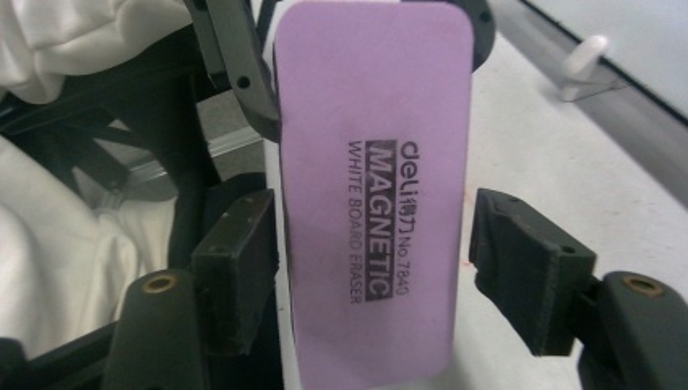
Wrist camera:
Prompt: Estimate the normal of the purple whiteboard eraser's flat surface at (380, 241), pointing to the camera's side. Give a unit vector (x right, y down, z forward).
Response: x=0.09, y=0.18, z=-0.98

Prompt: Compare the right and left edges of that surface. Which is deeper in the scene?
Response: Right

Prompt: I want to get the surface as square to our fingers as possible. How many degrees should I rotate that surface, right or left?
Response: Turn it left by 5 degrees

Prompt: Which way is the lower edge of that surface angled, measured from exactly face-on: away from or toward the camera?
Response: Away

